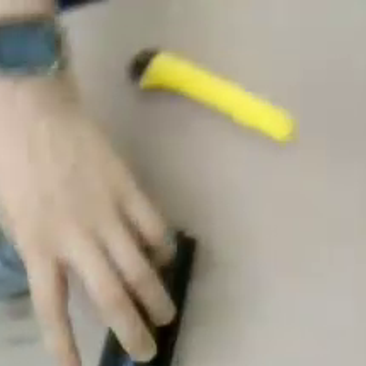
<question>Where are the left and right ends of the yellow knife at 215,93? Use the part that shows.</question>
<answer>132,58 and 296,132</answer>
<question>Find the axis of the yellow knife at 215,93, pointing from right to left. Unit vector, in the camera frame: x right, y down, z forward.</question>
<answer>x=-0.81, y=-0.42, z=0.41</answer>
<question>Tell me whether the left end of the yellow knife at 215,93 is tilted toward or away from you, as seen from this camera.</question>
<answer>away</answer>
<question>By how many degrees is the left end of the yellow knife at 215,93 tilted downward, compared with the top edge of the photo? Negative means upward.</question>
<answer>-24</answer>
